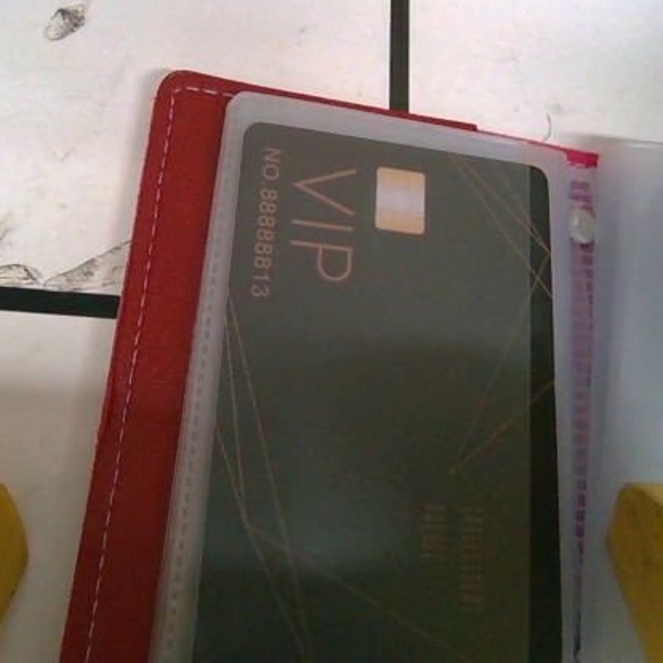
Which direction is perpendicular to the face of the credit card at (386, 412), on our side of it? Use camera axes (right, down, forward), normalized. [0.22, -0.17, -0.96]
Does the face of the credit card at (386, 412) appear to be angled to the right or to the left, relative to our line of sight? right
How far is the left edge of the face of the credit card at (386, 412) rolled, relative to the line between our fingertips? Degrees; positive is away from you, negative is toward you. -10
